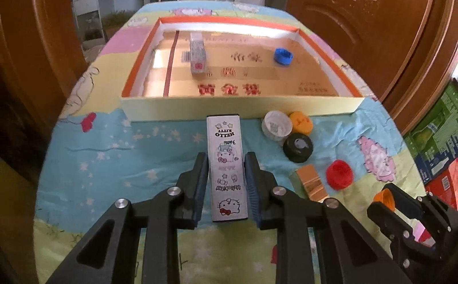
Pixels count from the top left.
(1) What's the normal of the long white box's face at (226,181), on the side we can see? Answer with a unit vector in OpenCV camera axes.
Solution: (0.14, -0.36, -0.92)
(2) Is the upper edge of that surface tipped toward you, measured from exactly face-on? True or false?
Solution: False.
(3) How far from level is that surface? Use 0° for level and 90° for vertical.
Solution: 10 deg.
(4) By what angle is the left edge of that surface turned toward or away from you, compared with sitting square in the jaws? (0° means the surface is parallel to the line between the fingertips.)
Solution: Toward by 7 deg.
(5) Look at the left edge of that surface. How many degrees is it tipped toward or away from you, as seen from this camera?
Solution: Toward by 8 deg.
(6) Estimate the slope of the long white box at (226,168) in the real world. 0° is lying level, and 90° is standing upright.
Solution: 11 deg.
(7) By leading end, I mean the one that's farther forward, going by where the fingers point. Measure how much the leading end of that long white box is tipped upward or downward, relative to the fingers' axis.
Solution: Up by 45 deg.
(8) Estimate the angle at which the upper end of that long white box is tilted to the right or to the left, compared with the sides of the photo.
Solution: Left by 4 deg.
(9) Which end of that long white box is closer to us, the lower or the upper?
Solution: Lower.
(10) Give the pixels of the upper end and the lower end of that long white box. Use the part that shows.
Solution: (223,114) and (230,221)
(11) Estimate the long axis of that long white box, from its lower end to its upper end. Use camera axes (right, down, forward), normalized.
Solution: (-0.07, -0.94, 0.33)
